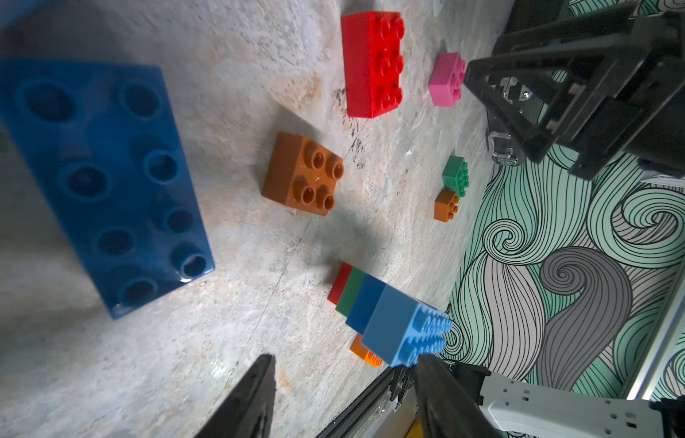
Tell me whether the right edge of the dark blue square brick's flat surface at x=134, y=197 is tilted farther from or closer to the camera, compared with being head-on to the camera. farther
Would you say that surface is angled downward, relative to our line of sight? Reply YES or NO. YES
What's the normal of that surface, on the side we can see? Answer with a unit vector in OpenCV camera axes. (0.76, 0.30, -0.58)
